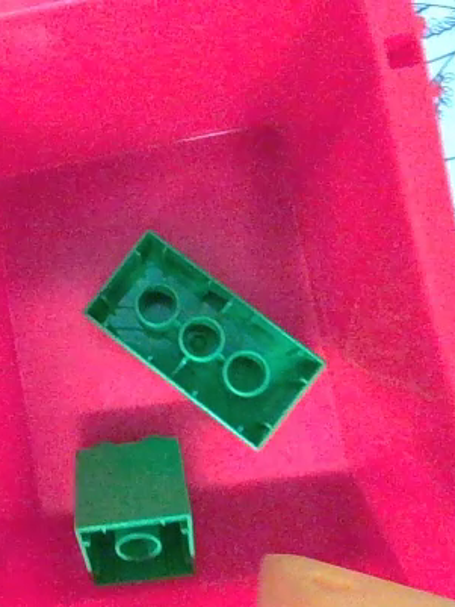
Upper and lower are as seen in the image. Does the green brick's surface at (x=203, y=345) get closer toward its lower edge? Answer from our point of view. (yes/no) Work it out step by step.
Normal (right, down, forward): x=0.11, y=-0.24, z=-0.96
Result: Yes.

